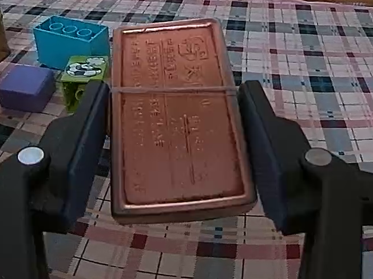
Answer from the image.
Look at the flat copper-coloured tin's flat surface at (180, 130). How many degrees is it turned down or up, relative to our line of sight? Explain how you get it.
Normal (right, down, forward): (-0.02, -0.36, -0.93)
Result: up by 22°

